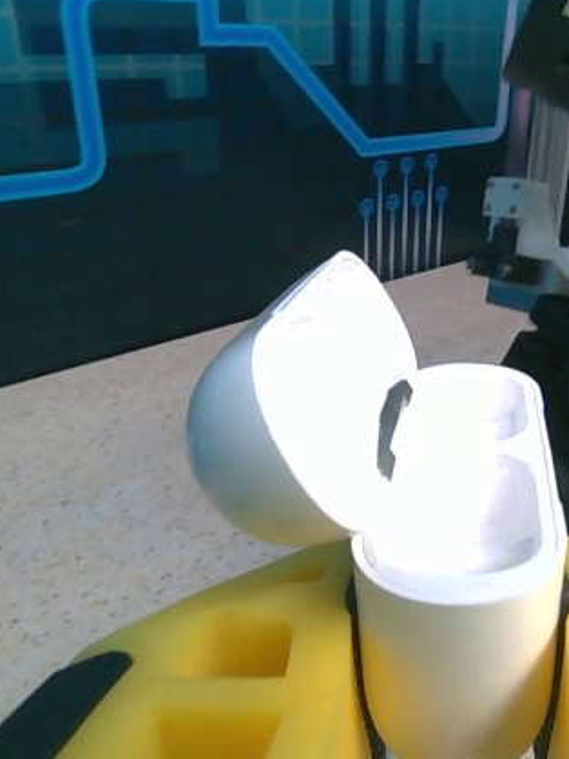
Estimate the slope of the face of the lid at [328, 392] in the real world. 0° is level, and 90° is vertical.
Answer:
57°
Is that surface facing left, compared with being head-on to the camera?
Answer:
no
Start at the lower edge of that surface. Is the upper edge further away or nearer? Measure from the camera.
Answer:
further away
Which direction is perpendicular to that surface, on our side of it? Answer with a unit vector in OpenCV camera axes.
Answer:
[0.80, -0.42, -0.42]
